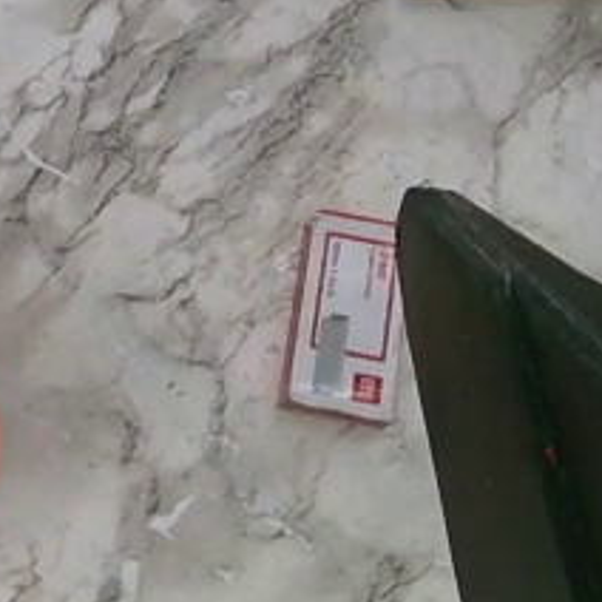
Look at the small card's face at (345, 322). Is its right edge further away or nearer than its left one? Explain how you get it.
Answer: Normal (right, down, forward): (0.15, -0.20, -0.97)
Result: further away
